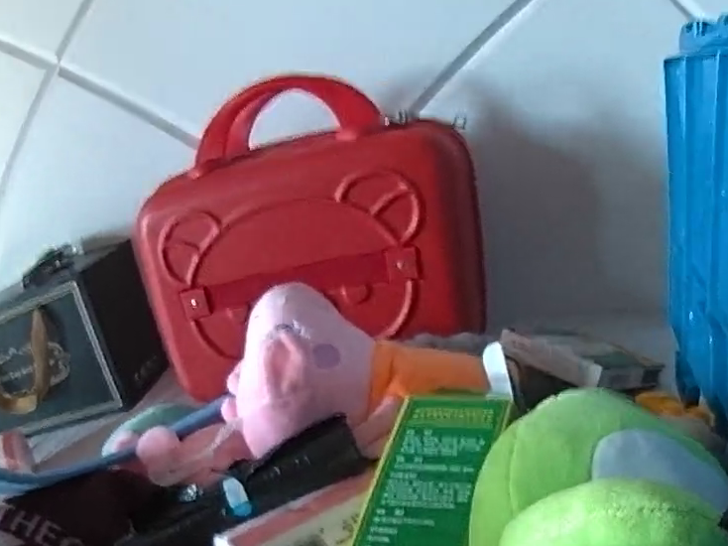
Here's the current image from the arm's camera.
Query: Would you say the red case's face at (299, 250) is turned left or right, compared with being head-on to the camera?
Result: left
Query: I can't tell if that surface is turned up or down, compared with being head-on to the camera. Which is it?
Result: down
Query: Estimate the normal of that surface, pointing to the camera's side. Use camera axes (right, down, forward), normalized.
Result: x=-0.19, y=0.26, z=-0.95
